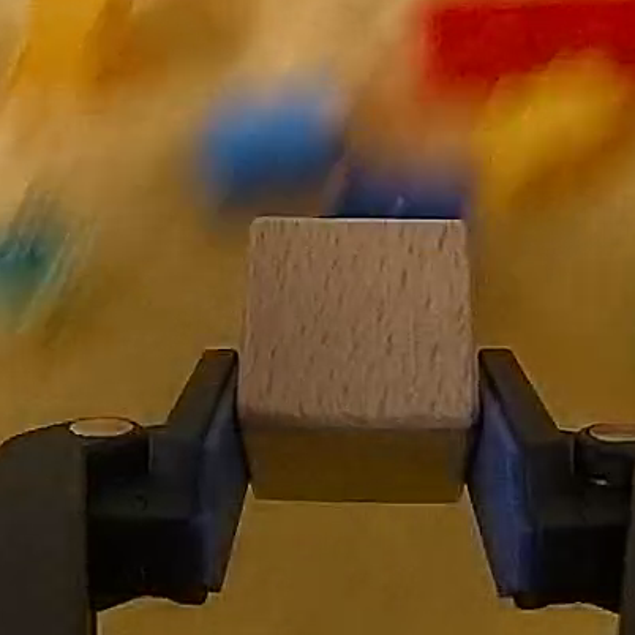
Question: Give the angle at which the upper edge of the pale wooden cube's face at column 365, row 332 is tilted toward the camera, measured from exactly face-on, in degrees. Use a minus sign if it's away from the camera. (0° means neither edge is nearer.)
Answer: -37

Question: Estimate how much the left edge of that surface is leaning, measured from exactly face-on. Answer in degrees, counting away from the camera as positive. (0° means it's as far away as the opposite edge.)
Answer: 0

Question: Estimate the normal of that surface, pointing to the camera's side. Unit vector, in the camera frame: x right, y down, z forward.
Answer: [-0.02, -0.61, -0.79]

